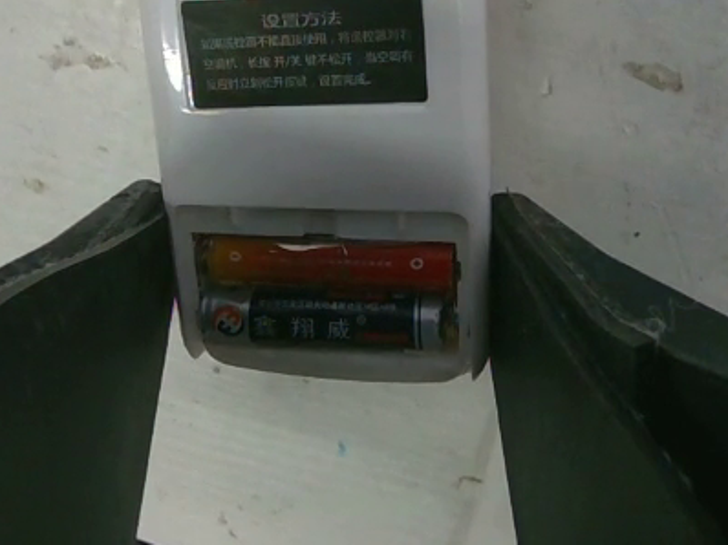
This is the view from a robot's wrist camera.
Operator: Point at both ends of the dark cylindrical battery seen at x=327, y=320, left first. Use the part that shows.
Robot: x=200, y=315 and x=454, y=325
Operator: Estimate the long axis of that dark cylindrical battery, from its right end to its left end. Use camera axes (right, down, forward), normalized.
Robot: x=-0.99, y=-0.03, z=0.11
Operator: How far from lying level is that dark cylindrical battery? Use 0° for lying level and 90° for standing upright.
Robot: 4°
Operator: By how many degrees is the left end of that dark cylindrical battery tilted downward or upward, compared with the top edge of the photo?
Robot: Upward by 2°
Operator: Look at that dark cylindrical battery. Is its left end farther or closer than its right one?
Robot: Farther
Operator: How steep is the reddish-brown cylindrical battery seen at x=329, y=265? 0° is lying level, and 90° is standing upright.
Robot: 2°
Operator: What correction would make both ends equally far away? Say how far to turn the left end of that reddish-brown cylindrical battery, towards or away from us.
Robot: Turn it towards us by 12°
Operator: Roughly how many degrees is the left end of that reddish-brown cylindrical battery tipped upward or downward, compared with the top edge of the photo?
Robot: Upward by 2°
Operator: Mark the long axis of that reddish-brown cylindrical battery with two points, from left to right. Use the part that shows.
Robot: x=202, y=261 and x=456, y=268
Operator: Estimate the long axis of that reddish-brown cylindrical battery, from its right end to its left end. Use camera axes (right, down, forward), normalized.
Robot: x=-0.99, y=-0.03, z=0.16
